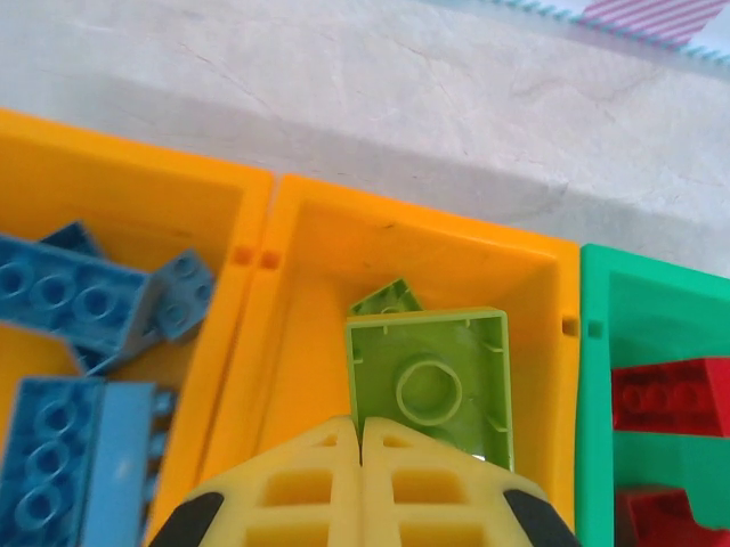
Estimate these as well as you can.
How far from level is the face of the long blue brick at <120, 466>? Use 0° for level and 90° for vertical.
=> 4 degrees.
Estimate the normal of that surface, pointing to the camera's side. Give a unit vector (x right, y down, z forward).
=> (0.23, -0.28, -0.93)
